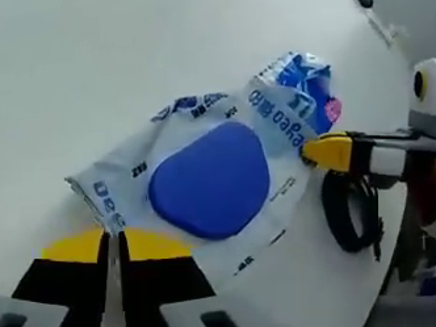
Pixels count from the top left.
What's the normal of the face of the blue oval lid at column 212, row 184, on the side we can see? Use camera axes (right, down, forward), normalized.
[0.52, -0.38, -0.77]
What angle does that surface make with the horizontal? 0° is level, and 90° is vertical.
1°
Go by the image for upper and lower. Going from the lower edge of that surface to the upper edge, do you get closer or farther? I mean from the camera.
Farther
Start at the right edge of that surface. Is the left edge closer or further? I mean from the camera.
Closer
